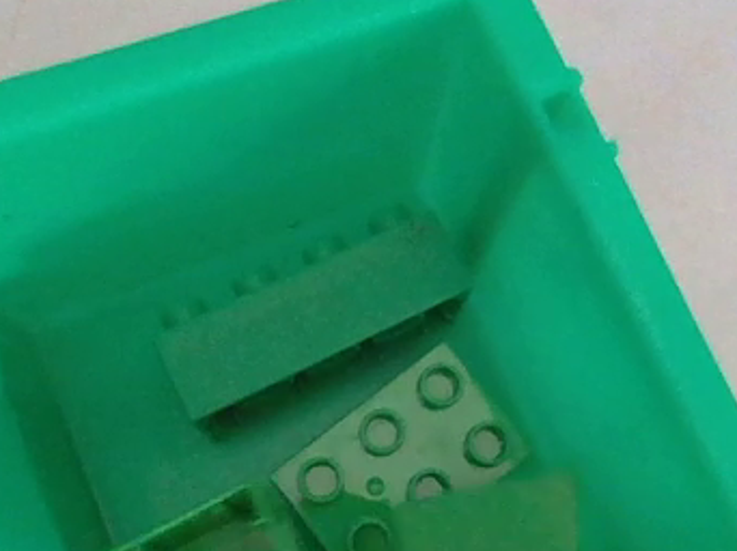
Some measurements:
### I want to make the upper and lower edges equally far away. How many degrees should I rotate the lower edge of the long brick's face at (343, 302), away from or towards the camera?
turn it 19 degrees away from the camera

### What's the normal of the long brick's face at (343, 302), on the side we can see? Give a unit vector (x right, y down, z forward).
[0.04, -0.36, -0.93]

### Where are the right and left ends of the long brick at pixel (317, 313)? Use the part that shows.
(455, 244) and (174, 385)

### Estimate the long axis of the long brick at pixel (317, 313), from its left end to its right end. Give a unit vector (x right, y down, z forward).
[0.88, -0.44, 0.18]

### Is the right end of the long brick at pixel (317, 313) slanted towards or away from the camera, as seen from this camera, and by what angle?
6 degrees away

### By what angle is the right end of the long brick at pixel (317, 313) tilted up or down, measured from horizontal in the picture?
27 degrees up

